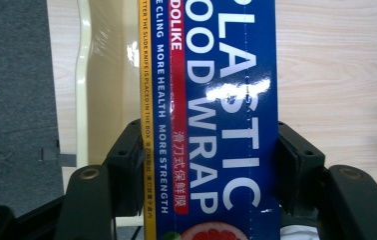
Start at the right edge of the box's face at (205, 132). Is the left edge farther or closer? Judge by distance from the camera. closer
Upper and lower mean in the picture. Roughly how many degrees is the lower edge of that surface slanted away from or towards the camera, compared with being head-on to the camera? 3 degrees away from the camera
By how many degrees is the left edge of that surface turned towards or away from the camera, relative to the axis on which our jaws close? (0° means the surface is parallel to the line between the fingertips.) 3 degrees towards the camera
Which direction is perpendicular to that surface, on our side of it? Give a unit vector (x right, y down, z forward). (0.08, -0.01, -1.00)
